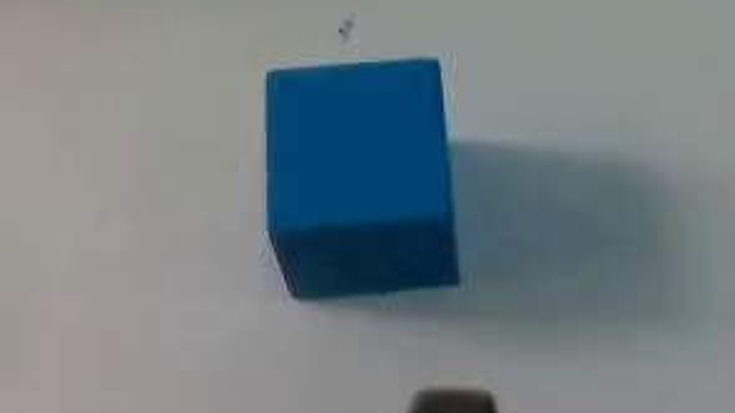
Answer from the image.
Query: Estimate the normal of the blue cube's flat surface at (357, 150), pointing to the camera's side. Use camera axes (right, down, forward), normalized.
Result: x=-0.10, y=-0.46, z=-0.88
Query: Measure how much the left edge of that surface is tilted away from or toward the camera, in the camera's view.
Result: 7° away
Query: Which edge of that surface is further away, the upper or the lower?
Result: Upper
